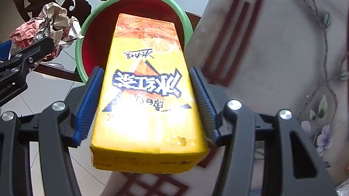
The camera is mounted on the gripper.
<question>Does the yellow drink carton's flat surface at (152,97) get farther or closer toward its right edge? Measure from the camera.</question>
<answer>farther</answer>
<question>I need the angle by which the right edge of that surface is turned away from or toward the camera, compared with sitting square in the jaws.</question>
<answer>away by 8°</answer>
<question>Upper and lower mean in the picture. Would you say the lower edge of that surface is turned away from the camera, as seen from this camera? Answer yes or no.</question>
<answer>no</answer>
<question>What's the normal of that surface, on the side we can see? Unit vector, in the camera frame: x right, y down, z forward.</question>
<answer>[0.24, -0.61, -0.76]</answer>
